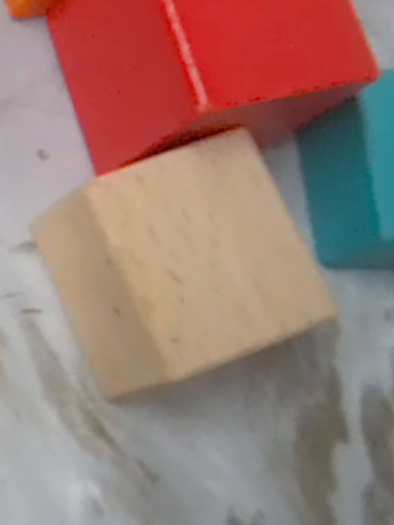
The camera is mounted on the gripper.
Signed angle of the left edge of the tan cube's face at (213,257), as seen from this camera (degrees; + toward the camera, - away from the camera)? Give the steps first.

Normal (right, down, forward): x=0.54, y=-0.26, z=-0.80
Result: 35

